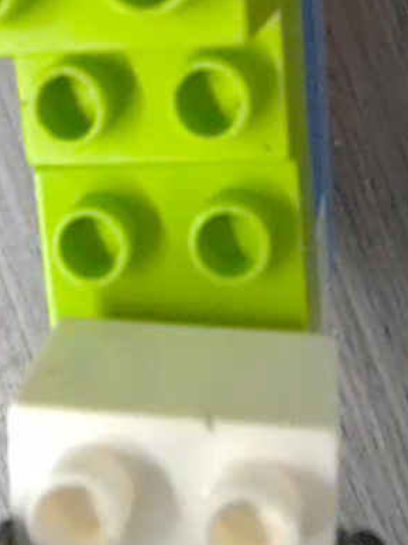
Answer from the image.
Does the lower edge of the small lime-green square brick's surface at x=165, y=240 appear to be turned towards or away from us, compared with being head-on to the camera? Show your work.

Normal (right, down, forward): [-0.13, 0.38, -0.92]
Result: Away

